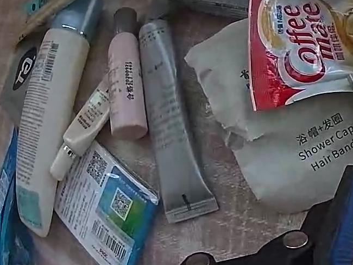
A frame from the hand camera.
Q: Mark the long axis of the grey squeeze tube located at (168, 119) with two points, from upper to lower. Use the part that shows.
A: (154, 20) and (195, 216)
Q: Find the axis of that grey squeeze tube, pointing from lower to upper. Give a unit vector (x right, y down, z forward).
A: (-0.23, -0.95, 0.22)
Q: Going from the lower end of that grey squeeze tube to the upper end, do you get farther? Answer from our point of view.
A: yes
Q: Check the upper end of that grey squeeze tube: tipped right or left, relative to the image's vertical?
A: left
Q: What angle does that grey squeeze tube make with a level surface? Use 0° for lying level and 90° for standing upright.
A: 6 deg
